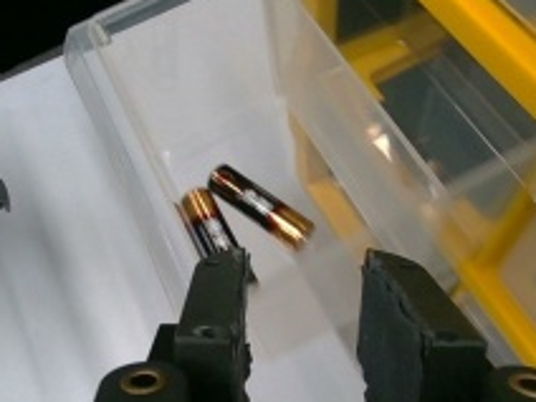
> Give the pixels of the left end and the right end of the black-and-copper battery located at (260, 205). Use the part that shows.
(212, 171) and (308, 238)
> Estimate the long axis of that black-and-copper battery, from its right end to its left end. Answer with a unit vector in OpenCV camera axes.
(-0.78, -0.54, 0.32)
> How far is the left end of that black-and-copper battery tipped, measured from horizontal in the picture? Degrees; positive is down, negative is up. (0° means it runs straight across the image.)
-35
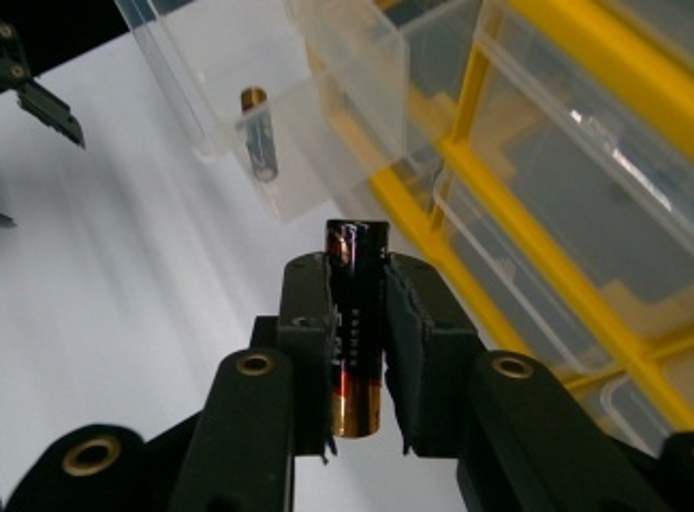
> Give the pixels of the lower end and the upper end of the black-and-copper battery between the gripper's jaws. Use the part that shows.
(358, 436) and (360, 220)
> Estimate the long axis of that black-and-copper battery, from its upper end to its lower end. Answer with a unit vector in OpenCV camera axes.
(-0.01, 1.00, -0.06)
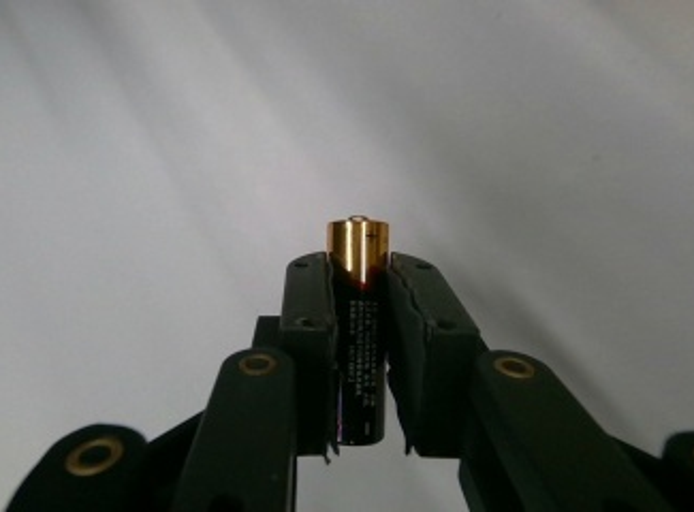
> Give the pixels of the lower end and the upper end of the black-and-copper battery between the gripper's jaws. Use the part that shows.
(364, 445) and (356, 216)
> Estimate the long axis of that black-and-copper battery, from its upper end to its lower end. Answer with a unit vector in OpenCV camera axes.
(0.03, 0.99, -0.16)
